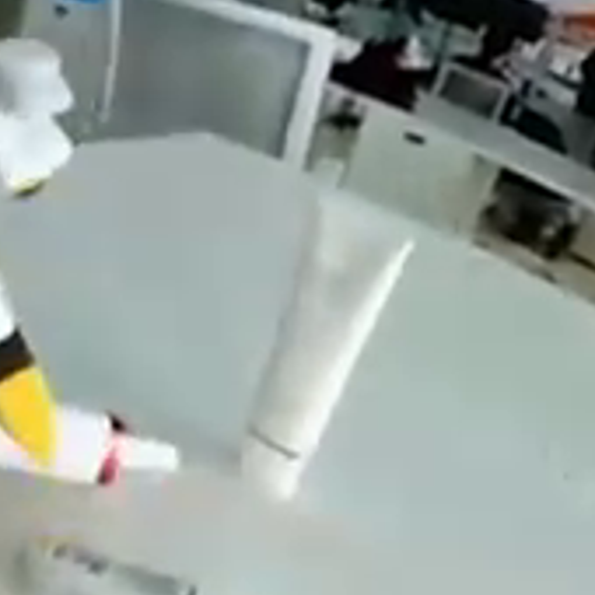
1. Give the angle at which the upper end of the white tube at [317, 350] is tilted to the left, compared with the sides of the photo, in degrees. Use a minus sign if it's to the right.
-22
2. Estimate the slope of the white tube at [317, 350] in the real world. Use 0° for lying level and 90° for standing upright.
88 deg
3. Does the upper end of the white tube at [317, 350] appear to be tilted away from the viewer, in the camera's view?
no
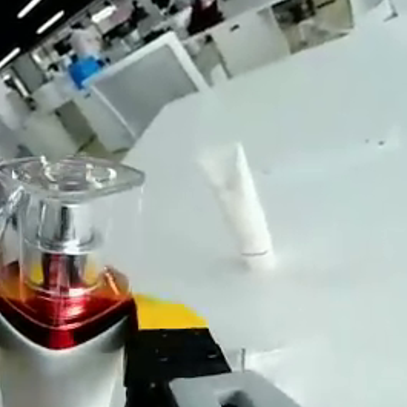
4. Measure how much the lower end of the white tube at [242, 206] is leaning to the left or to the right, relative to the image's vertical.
right by 20 deg
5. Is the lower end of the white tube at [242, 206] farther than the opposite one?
yes
